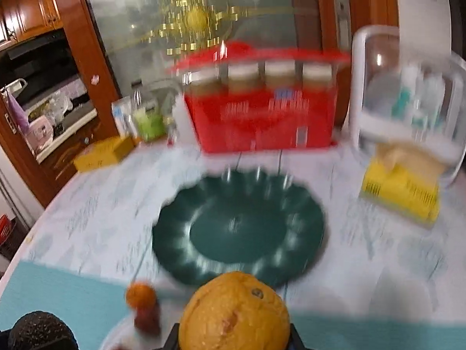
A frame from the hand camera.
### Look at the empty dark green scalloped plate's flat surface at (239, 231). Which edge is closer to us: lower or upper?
Lower

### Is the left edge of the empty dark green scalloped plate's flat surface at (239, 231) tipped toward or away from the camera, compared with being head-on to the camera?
Away

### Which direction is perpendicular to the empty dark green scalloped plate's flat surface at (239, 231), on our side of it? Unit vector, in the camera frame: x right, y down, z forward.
[-0.15, -0.82, -0.55]

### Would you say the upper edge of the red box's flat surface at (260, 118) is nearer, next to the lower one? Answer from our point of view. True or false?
True

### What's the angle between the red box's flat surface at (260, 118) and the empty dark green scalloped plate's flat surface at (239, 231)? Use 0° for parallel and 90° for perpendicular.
84°

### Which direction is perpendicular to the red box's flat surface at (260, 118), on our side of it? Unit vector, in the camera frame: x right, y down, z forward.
[-0.04, 0.65, -0.76]

